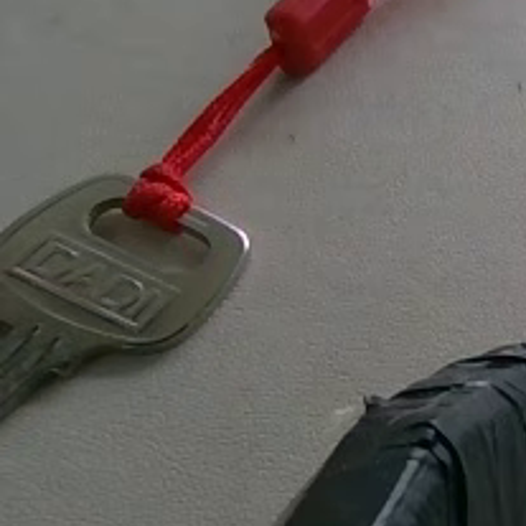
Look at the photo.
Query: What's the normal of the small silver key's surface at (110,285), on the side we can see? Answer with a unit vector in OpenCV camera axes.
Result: [-0.14, -0.64, -0.75]
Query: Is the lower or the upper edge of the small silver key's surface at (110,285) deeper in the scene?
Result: Upper
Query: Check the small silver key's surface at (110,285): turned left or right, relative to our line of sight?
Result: Left
